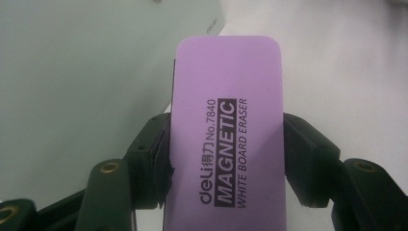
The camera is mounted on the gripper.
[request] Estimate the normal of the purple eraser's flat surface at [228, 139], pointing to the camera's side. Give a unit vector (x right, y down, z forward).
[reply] [-0.05, -0.19, -0.98]
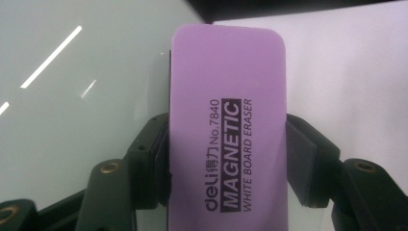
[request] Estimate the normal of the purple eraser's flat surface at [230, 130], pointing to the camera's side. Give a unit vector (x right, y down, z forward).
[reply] [0.06, -0.08, -0.99]
